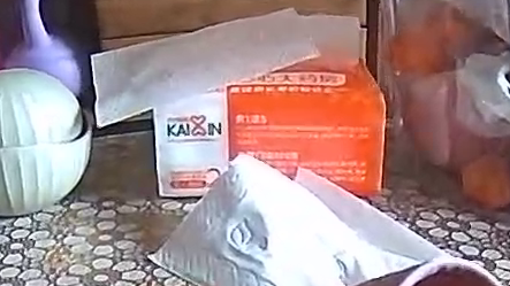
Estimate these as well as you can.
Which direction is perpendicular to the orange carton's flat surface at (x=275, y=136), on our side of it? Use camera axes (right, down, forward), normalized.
(0.04, 0.30, -0.95)
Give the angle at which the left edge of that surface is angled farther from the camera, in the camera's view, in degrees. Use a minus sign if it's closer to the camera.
-4
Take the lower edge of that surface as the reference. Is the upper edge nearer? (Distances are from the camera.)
Yes.
